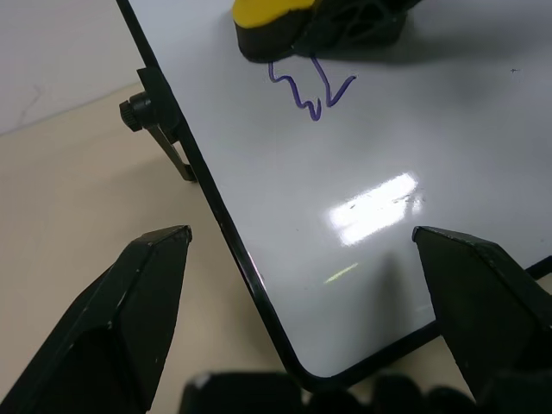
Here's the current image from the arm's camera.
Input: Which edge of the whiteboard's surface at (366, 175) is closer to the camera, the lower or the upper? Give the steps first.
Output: Normal (right, down, forward): x=-0.04, y=-0.31, z=-0.95
Result: the lower edge
